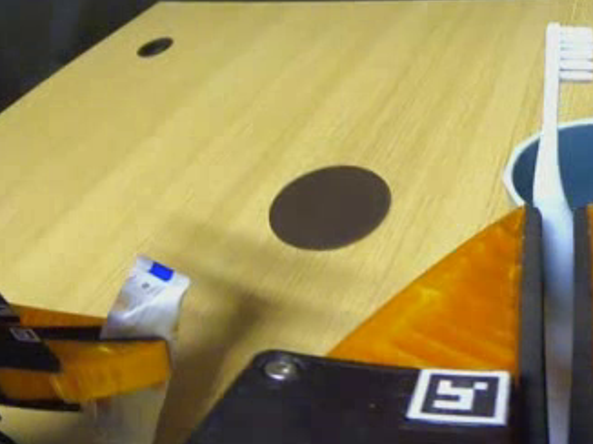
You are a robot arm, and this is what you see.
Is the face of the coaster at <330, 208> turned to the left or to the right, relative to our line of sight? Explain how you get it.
Normal (right, down, forward): [-0.39, -0.63, -0.67]
Result: To the left.

